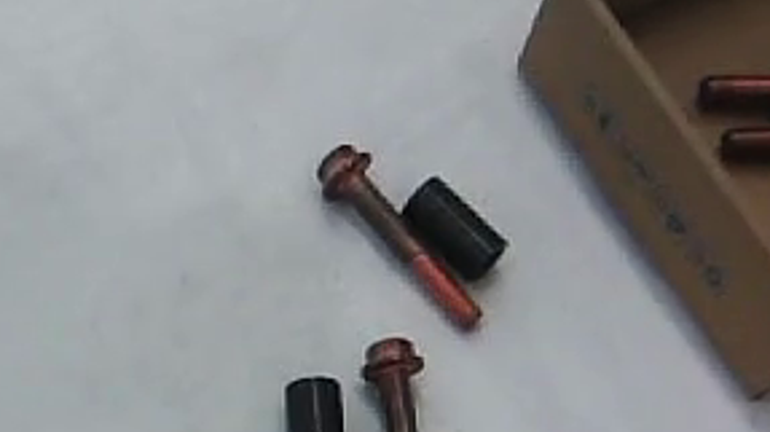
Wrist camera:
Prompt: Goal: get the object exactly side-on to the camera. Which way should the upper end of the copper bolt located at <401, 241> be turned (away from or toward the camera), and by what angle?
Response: turn it toward the camera by 12 degrees

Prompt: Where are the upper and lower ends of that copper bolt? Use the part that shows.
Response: <327, 155> and <475, 324>

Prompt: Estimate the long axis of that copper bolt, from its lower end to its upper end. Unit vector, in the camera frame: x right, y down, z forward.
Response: [-0.65, -0.72, 0.23]

